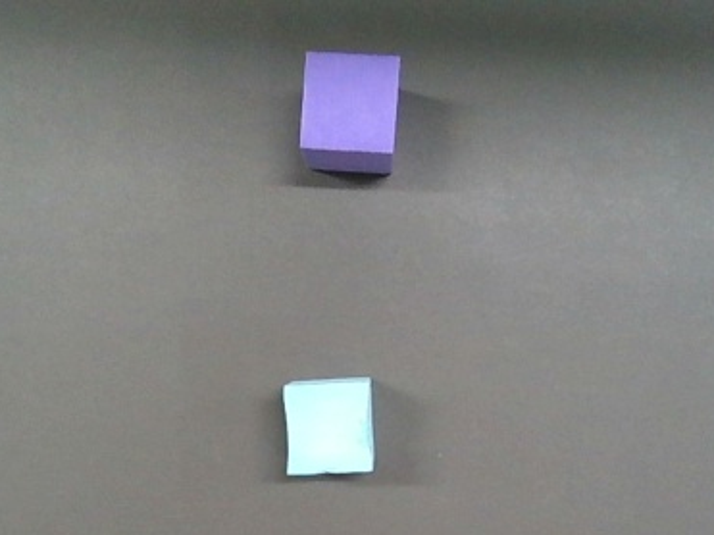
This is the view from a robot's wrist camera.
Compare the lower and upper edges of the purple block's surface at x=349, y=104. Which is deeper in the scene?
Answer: Upper
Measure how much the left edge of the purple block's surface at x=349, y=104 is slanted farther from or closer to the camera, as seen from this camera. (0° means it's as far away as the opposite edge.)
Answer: 2 degrees farther
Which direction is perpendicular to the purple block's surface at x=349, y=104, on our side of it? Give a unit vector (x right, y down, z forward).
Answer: [-0.03, -0.08, -1.00]
